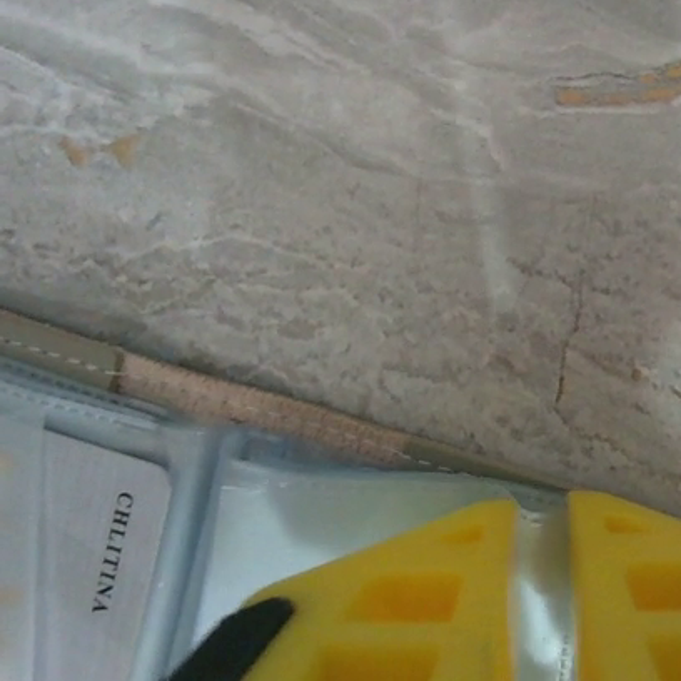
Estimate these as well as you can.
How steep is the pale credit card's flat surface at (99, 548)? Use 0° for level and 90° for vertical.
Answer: 8 degrees.
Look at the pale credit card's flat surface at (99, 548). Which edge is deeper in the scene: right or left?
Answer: Left.
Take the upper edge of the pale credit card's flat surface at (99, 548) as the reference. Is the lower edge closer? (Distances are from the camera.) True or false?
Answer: False.
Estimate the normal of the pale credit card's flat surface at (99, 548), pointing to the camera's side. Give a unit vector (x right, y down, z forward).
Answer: x=-0.19, y=0.15, z=-0.97
